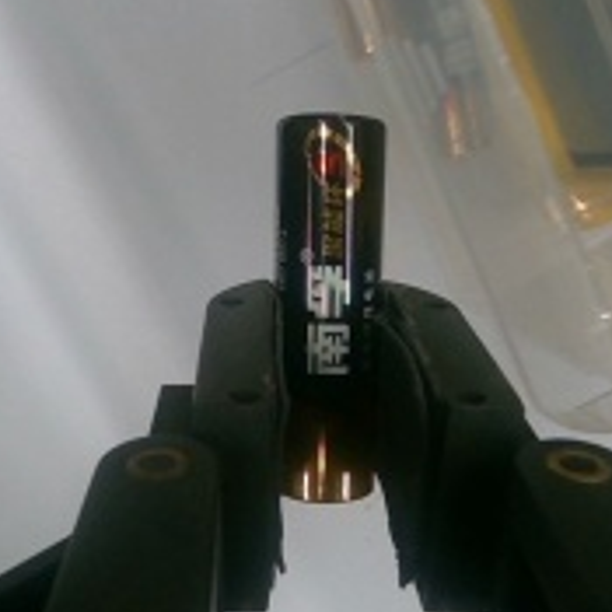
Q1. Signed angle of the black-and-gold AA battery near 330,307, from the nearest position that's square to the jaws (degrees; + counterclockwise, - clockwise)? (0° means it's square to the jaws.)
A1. 0

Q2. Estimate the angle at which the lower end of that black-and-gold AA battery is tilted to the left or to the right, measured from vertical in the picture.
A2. To the left by 1°

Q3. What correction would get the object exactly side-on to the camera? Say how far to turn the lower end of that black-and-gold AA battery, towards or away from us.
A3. Turn it towards us by 6°

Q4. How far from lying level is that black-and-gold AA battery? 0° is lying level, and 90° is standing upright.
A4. 3°

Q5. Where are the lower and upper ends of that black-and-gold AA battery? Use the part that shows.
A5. 327,499 and 334,113

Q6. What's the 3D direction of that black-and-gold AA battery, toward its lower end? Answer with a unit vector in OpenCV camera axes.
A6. [-0.01, 0.99, 0.10]

